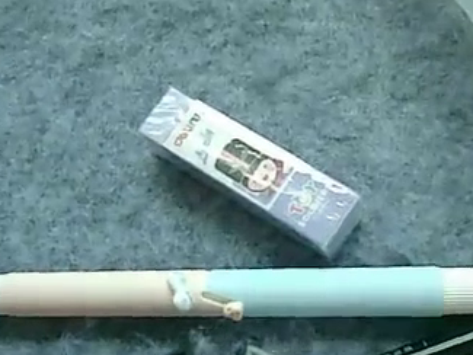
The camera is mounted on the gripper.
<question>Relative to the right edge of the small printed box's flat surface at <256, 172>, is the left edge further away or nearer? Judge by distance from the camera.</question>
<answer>further away</answer>
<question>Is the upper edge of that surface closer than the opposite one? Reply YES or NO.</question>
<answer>NO</answer>
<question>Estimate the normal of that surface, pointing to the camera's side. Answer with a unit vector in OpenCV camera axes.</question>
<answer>(-0.20, -0.33, -0.92)</answer>
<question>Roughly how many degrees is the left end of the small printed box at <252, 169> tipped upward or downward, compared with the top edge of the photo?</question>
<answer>32° upward</answer>
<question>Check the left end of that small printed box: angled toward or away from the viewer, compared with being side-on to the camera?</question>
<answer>away from the viewer</answer>
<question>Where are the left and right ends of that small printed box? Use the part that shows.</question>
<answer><151, 107> and <351, 230></answer>
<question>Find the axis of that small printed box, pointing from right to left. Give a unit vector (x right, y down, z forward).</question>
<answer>(-0.80, -0.50, 0.35)</answer>
